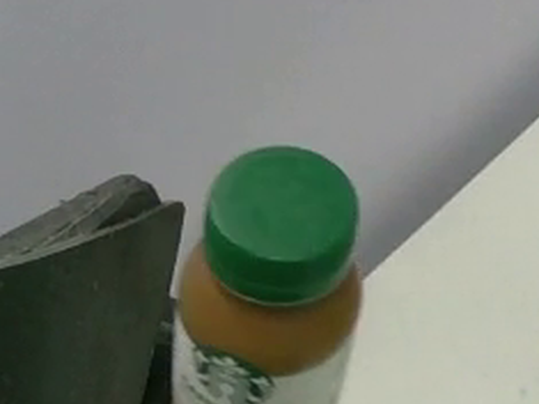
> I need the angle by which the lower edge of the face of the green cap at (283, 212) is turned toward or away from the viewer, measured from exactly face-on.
31° toward.
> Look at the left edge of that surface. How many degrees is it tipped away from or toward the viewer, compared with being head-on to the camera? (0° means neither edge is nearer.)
6° toward.
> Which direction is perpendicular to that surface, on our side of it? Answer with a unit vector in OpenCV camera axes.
(0.08, -0.52, -0.85)
